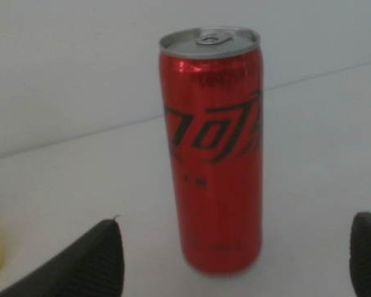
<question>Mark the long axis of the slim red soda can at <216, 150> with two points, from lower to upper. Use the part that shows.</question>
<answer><222, 274> and <210, 27></answer>
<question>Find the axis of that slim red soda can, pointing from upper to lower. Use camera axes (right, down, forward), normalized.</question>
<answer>x=0.09, y=0.84, z=0.53</answer>
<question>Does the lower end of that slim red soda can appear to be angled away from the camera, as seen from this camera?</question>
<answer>Yes</answer>
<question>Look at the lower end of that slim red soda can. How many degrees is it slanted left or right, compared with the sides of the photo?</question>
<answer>3 degrees right</answer>
